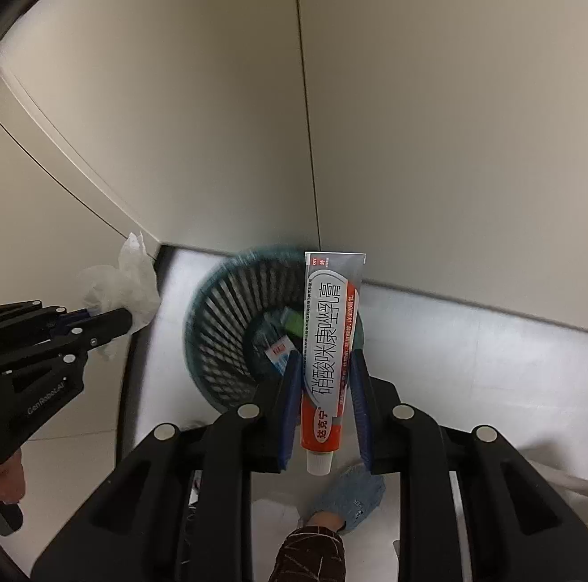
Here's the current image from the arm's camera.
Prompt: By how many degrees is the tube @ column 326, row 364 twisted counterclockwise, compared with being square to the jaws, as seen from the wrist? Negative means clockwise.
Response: -5

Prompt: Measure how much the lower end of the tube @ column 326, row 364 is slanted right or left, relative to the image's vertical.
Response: Left by 5°.

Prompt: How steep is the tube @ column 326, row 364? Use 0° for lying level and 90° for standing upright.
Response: 8°.

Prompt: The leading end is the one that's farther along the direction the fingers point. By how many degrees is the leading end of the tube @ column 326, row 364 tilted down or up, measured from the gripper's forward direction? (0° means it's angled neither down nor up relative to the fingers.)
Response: Up by 69°.

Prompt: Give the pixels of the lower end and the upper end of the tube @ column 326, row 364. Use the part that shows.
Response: column 316, row 475 and column 335, row 251

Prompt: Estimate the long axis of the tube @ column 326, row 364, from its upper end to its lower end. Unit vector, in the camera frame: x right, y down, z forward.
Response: (-0.10, 0.99, -0.09)

